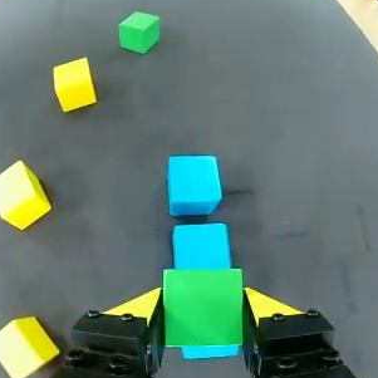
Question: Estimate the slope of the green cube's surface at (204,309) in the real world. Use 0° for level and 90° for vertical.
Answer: 5 degrees

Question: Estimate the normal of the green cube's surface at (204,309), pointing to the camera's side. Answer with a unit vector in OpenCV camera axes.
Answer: (-0.01, -0.39, -0.92)

